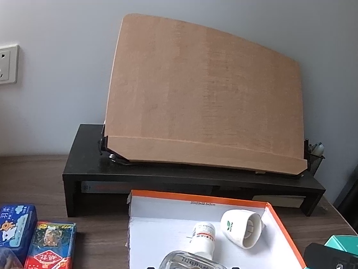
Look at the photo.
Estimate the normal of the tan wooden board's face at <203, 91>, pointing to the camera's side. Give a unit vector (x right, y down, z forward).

(0.30, -0.18, -0.94)

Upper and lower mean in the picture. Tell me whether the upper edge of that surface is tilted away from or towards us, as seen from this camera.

away from us

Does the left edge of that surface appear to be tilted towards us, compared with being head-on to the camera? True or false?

true

